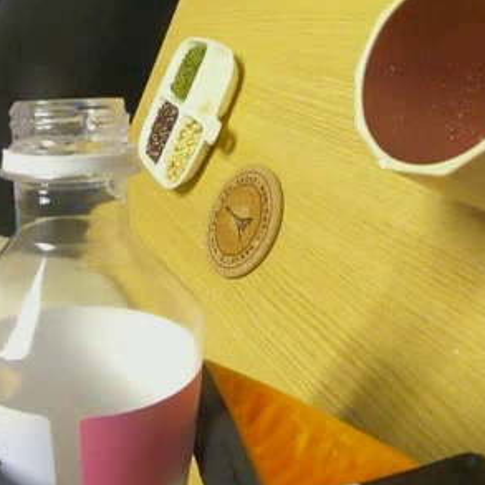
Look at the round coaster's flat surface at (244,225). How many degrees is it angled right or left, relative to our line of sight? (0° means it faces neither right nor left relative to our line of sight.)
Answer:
Left by 50°.
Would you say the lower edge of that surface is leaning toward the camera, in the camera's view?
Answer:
Yes.
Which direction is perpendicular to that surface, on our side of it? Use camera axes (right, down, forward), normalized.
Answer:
x=-0.74, y=-0.24, z=-0.62
